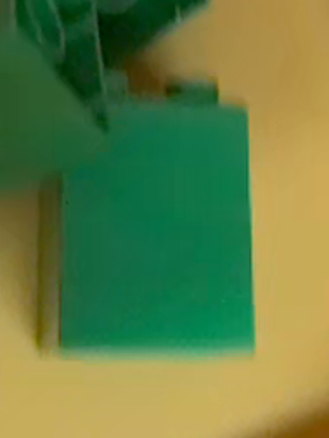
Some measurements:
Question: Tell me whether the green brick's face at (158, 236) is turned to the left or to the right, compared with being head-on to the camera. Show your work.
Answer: Normal (right, down, forward): [0.20, -0.11, -0.97]
Result: To the right.

